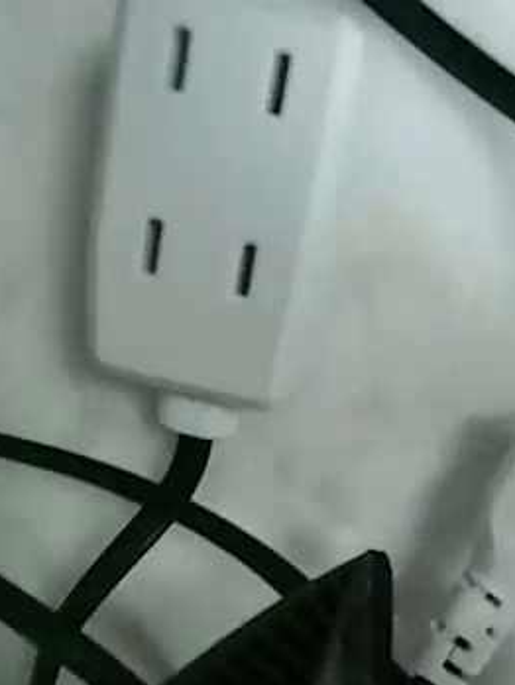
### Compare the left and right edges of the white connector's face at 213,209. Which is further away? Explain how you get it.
Normal (right, down, forward): x=-0.26, y=0.10, z=-0.96
Result: Left

